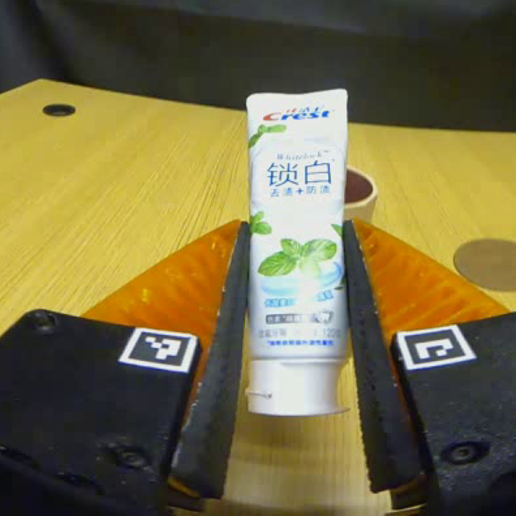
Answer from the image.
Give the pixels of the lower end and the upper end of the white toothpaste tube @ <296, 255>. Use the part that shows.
<298, 415> and <294, 89>
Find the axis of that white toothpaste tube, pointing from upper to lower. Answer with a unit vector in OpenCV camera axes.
x=-0.02, y=1.00, z=-0.06
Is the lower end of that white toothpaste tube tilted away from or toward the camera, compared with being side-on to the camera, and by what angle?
Toward the camera by 5°.
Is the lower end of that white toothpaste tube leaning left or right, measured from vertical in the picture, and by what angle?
Right by 1°.
